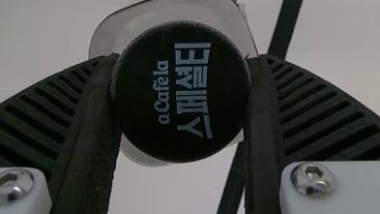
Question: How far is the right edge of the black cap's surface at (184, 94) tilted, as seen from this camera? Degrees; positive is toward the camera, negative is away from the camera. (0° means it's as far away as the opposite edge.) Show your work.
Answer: Normal (right, down, forward): (-0.04, 0.30, -0.95)
Result: 3

